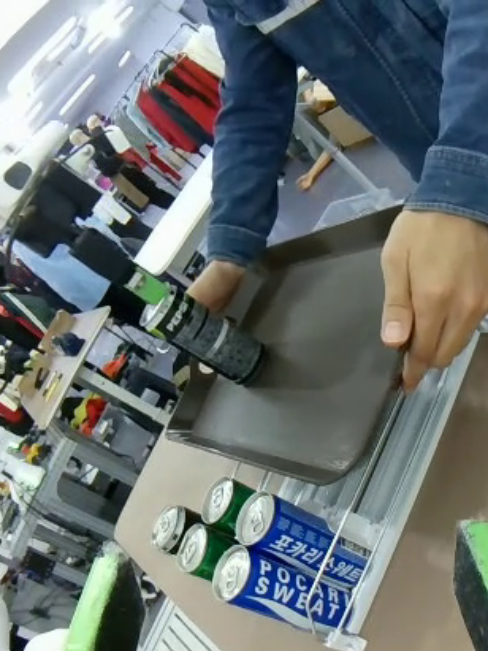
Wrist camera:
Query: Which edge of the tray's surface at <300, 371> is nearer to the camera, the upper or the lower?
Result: lower
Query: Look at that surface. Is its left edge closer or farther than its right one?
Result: farther
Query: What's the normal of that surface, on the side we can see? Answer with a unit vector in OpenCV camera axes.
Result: x=-0.76, y=-0.53, z=-0.38
